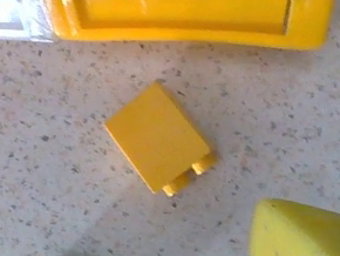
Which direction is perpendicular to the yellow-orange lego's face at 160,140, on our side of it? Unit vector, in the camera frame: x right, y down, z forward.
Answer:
(-0.13, -0.11, -0.99)
